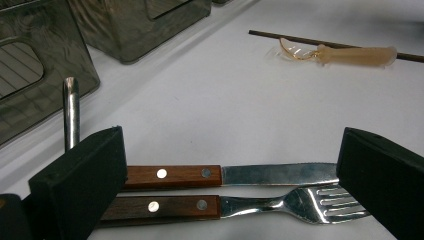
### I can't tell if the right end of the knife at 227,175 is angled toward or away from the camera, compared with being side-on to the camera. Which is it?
away

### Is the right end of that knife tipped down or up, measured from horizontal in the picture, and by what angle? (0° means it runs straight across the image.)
up by 1 degree

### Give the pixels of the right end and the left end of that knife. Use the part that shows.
336,173 and 124,177

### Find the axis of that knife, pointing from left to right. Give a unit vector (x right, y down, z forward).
x=0.99, y=0.02, z=0.14

